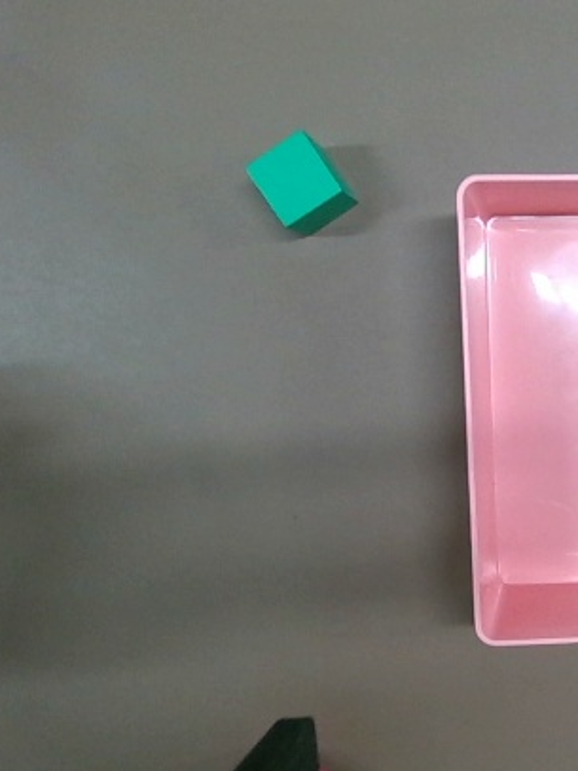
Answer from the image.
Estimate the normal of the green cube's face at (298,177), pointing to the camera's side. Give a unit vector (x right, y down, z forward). x=-0.33, y=0.11, z=-0.94
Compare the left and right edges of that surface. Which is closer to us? The right edge.
